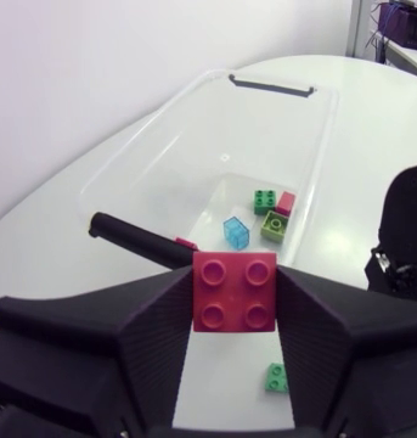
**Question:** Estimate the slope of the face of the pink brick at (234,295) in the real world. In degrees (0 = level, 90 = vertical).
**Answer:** 26°

